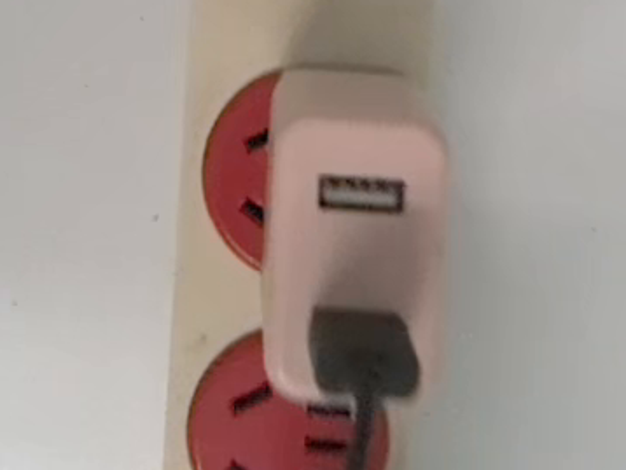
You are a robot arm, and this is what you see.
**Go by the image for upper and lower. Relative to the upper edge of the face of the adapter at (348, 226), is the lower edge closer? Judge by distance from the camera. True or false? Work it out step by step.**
Normal (right, down, forward): [0.00, 0.23, -0.97]
Result: False.

